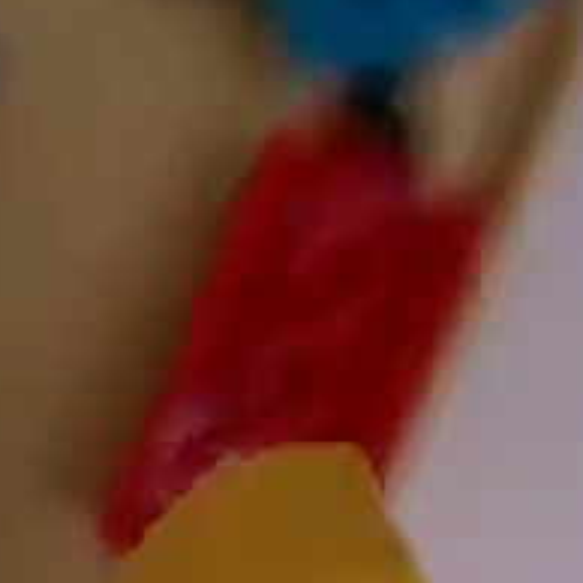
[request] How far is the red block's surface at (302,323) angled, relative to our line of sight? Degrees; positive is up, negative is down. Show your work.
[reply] Normal (right, down, forward): x=0.24, y=-0.08, z=-0.97
Result: 3
